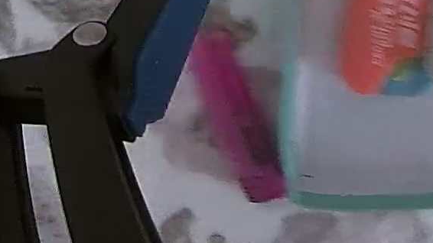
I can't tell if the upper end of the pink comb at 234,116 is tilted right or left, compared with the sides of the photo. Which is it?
left

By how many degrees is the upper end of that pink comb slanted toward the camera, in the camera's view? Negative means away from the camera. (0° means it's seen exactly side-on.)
7

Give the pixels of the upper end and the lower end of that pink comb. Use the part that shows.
200,29 and 273,200

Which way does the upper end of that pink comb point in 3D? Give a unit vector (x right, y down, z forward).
(-0.34, -0.93, -0.11)

